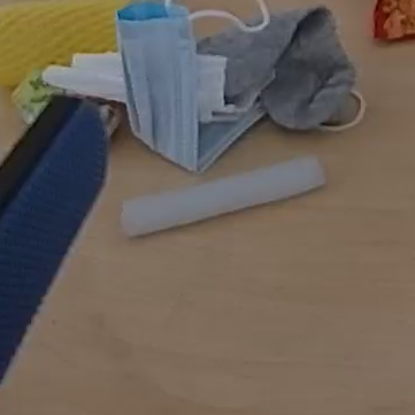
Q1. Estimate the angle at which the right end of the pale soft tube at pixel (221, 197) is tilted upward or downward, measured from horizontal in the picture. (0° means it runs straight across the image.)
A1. Up by 14 degrees.

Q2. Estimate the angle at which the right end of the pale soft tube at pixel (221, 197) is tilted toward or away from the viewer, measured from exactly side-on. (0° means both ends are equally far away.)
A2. Toward by 1 degree.

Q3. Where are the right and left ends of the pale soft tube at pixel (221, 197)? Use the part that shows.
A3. (323, 170) and (118, 221)

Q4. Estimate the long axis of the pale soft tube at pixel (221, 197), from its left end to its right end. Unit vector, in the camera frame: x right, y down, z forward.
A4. (0.96, -0.26, -0.03)

